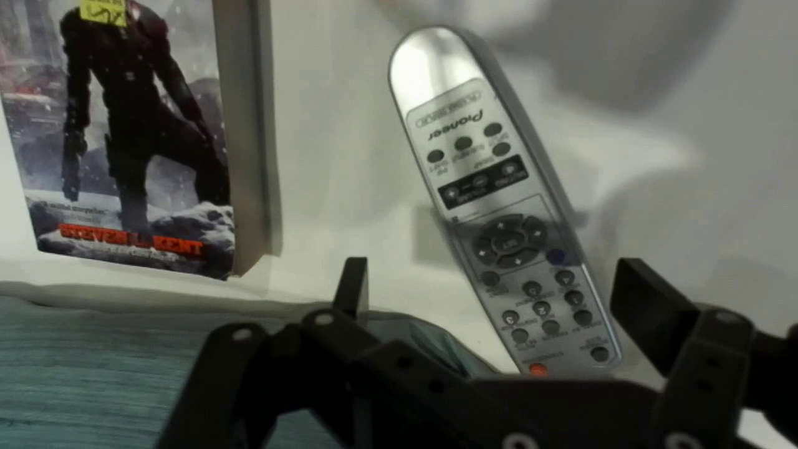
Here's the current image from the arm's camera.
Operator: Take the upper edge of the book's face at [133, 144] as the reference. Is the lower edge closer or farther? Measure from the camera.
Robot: Farther.
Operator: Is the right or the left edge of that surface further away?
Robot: Left.
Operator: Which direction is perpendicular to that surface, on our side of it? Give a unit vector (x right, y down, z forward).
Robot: [-0.19, 0.34, -0.92]
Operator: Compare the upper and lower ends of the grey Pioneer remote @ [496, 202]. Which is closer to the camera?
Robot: Upper.
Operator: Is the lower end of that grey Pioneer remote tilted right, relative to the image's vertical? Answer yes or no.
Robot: Yes.
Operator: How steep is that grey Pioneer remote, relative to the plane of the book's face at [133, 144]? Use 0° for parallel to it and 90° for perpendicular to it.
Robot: 1°.
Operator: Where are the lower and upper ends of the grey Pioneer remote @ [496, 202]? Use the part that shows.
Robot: [577, 380] and [416, 30]
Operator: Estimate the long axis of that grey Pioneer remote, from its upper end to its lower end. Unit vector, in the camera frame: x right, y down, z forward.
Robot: [0.45, 0.86, 0.24]
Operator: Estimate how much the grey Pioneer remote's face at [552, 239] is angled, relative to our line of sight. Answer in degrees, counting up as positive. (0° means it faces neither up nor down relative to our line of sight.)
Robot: -25
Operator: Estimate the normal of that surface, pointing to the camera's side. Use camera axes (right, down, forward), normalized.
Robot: [-0.18, 0.39, -0.90]
